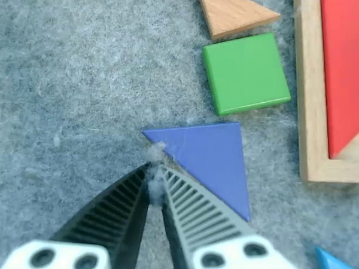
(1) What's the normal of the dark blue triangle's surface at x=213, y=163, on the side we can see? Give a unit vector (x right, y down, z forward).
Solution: x=-0.02, y=-0.10, z=-0.99
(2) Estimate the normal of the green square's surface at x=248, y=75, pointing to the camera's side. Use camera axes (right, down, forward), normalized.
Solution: x=0.01, y=-0.10, z=-0.99
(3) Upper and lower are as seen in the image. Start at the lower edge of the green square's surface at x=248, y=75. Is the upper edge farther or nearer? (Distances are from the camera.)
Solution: farther
